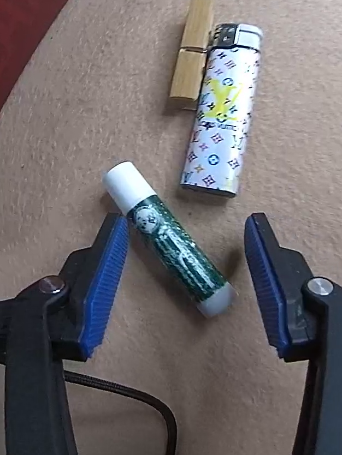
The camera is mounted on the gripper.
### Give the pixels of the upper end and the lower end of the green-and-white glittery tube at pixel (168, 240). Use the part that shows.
(111, 168) and (227, 308)

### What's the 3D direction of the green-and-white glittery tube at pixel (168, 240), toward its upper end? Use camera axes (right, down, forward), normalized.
x=-0.62, y=-0.77, z=0.15

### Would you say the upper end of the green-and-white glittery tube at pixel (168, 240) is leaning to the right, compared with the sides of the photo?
no

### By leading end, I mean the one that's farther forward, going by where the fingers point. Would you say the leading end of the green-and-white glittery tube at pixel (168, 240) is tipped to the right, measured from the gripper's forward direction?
no

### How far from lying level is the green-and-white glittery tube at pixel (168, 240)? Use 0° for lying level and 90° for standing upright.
0 deg

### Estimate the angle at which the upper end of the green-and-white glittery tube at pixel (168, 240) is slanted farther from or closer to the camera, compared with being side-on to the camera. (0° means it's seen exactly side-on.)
8 deg farther from the camera

